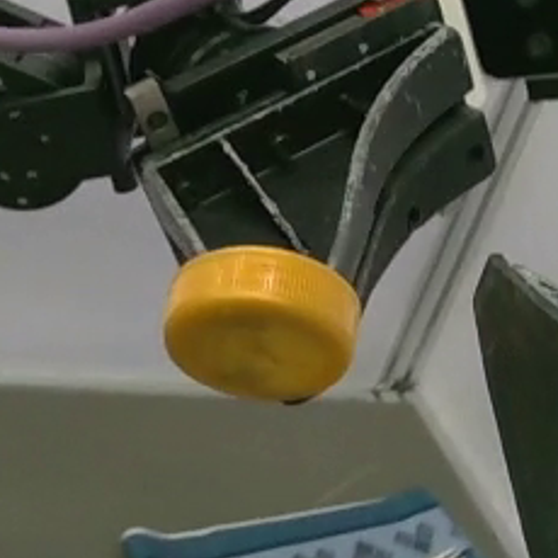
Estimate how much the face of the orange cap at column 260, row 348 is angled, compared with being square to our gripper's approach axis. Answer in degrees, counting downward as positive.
-9

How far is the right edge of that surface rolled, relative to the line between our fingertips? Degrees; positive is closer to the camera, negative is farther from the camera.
8

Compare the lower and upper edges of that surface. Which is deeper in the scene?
Lower

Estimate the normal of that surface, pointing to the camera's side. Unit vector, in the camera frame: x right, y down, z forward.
x=-0.09, y=0.73, z=-0.68

